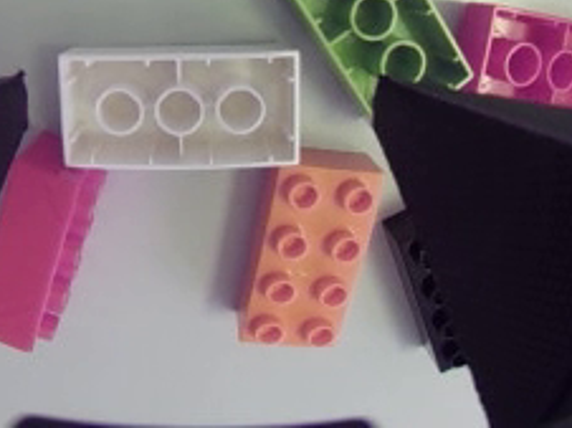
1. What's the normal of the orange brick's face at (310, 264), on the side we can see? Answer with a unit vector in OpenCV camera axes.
x=0.16, y=0.41, z=-0.90
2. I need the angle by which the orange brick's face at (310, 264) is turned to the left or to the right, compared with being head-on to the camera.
to the right by 13 degrees
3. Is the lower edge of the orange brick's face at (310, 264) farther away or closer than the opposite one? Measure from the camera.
farther away
